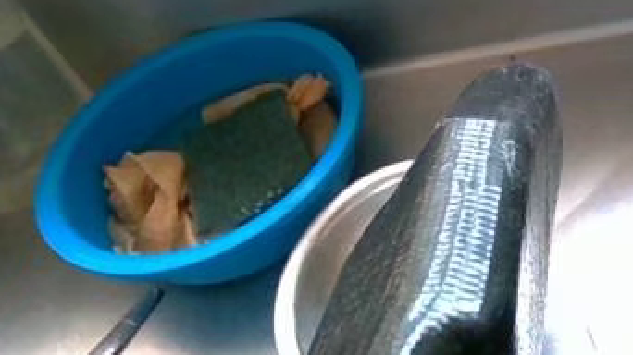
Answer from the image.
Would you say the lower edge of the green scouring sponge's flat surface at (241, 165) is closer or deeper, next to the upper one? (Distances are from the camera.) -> Closer.
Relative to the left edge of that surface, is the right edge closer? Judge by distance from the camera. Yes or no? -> Yes.
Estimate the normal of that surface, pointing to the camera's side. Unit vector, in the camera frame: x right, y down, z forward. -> x=-0.37, y=-0.59, z=-0.71
